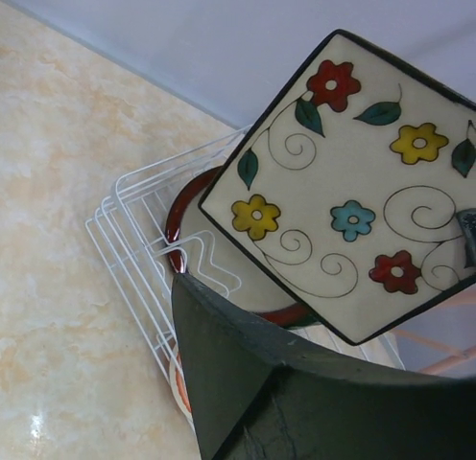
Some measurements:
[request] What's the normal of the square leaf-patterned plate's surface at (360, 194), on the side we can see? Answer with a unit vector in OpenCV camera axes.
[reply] (-0.36, 0.31, -0.88)
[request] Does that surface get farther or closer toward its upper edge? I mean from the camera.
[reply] closer
